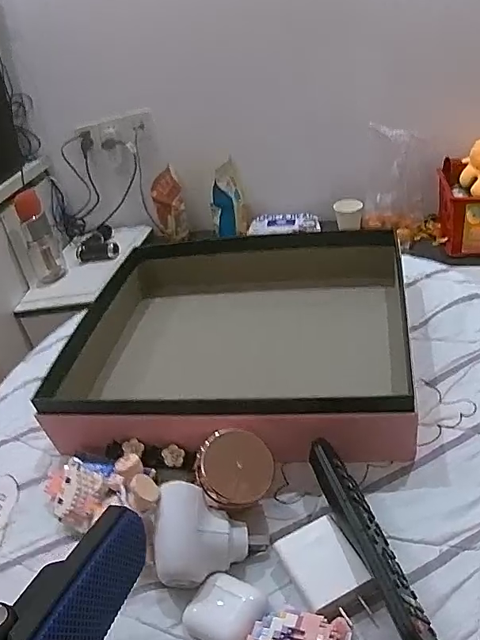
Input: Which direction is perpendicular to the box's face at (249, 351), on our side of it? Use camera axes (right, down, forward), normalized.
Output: [-0.19, -0.80, -0.57]
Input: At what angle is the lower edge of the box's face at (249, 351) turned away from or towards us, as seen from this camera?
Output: Towards by 51 degrees.
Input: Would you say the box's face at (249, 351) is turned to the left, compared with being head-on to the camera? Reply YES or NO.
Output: YES
